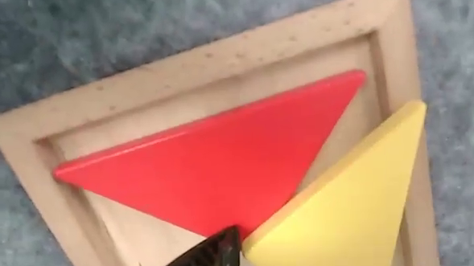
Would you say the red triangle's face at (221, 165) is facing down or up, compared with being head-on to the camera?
Down
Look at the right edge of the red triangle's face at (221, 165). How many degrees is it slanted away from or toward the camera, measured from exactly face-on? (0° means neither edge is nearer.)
0°
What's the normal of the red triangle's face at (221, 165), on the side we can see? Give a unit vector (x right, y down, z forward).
[0.03, 0.34, -0.94]
